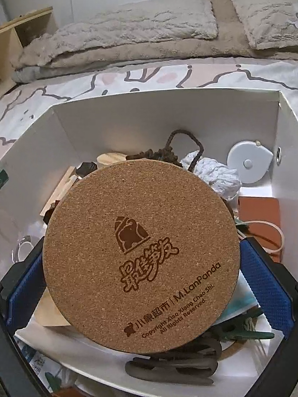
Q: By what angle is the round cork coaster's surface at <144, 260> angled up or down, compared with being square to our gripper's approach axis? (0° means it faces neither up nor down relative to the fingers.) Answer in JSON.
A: {"direction": "up", "degrees": 32}
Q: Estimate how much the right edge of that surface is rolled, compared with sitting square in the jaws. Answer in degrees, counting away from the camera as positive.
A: 8
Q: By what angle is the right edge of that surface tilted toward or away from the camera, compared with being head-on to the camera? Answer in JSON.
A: {"direction": "away", "degrees": 7}
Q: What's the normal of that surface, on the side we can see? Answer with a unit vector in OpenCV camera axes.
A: (0.13, -0.20, -0.97)
